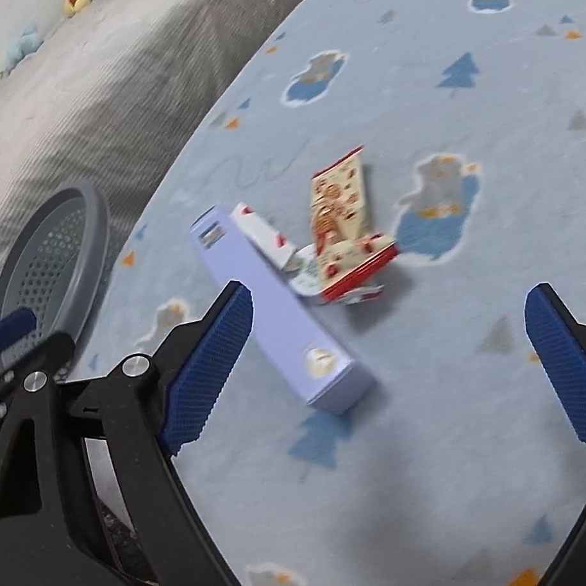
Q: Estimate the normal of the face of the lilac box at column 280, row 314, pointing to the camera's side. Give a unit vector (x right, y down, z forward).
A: x=-0.44, y=-0.38, z=-0.82
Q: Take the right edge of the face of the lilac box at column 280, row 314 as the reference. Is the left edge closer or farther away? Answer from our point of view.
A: farther away
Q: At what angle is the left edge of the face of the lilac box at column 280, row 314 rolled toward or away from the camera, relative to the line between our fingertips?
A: away by 14°
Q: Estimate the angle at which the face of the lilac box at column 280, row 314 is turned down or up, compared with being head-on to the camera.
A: up by 22°
